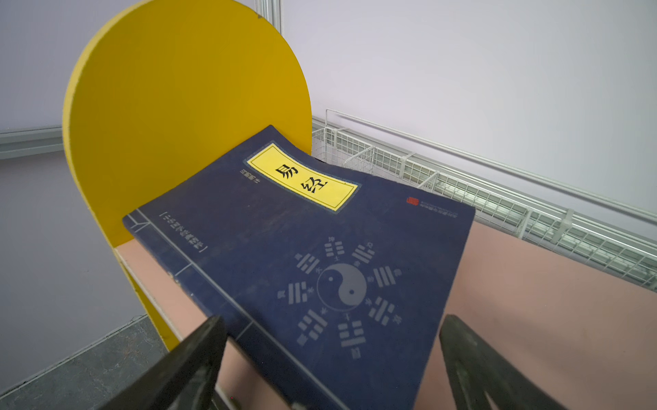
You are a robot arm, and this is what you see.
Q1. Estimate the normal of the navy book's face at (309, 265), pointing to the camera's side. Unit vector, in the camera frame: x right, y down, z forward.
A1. (0.01, -0.69, -0.73)

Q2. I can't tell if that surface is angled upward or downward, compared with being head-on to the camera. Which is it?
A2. Up

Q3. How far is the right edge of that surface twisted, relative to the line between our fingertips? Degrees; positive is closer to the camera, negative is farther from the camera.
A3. -1

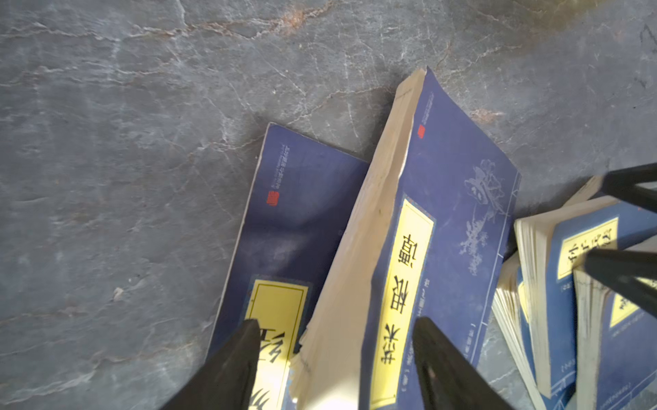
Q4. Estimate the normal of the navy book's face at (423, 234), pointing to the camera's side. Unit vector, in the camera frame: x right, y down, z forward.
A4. (0.53, -0.01, -0.85)

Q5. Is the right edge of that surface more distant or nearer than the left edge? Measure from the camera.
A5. More distant

